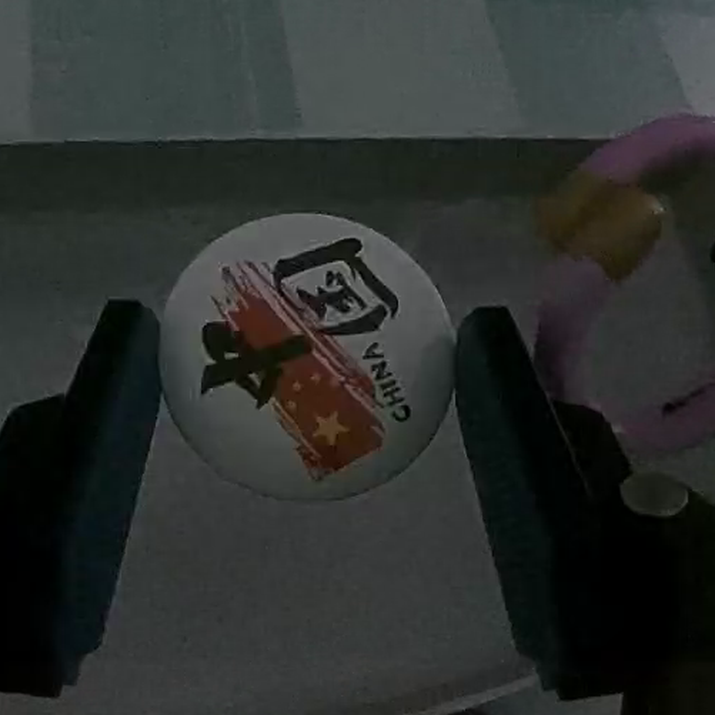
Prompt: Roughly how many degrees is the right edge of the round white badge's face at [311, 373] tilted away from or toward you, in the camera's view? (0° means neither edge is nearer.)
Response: 7° toward.

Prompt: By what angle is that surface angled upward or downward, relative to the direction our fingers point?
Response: 40° up.

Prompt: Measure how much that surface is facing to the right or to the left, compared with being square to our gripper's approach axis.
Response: 11° left.

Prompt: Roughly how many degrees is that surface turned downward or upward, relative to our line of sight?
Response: 9° up.

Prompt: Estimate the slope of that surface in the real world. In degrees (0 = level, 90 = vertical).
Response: 28°.

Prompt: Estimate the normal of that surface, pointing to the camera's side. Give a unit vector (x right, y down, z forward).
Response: (-0.07, -0.16, -0.98)

